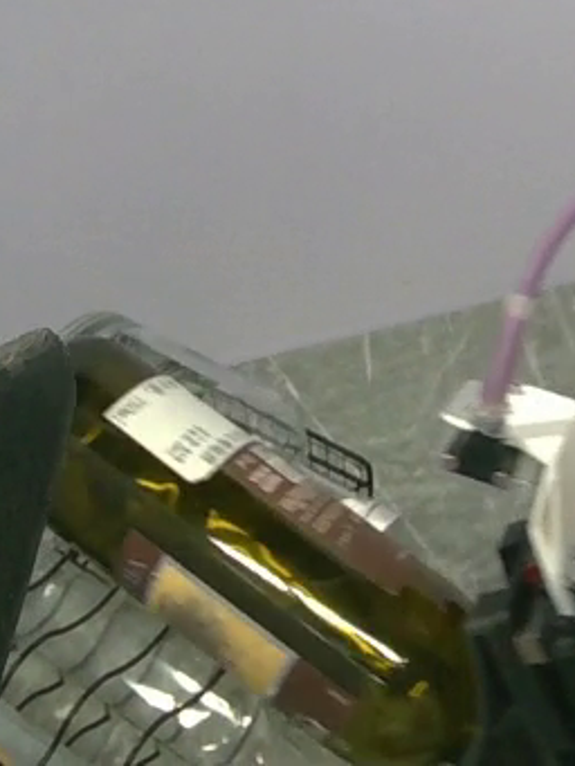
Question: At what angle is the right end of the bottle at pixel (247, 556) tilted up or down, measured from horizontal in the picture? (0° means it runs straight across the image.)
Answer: down by 40°

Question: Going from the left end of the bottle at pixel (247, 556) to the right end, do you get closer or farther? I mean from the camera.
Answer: closer

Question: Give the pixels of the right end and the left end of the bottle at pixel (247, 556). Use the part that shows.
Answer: (468, 740) and (36, 379)

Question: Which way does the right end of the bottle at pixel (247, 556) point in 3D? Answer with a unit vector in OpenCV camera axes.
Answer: [0.77, 0.59, -0.24]

